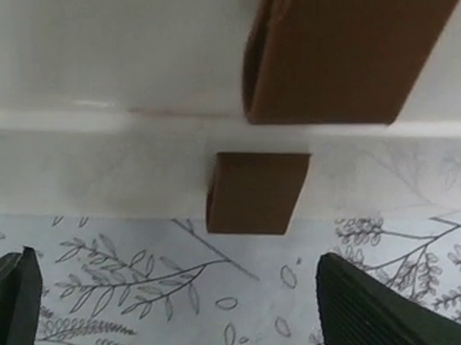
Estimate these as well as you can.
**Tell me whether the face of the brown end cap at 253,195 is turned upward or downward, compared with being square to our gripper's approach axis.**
down

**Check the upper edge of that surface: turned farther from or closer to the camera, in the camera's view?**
closer

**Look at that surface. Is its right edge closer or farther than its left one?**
farther

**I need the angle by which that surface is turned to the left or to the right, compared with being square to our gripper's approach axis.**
4 degrees right

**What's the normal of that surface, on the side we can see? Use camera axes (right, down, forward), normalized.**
x=0.09, y=0.91, z=-0.41

